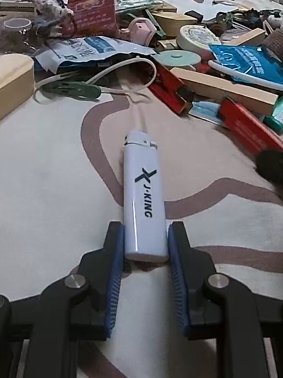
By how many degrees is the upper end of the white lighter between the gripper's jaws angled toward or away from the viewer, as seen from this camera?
37 degrees away
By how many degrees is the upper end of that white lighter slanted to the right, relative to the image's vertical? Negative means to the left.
-3
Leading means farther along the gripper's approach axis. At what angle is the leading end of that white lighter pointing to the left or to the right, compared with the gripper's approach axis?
2 degrees left
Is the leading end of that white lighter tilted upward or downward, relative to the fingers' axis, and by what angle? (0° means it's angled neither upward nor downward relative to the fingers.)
33 degrees up
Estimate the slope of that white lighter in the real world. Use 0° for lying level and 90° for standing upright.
1 degree
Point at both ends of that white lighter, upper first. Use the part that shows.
[139, 129] and [145, 263]
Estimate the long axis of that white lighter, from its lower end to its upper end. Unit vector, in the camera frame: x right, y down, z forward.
x=-0.03, y=-0.80, z=0.59
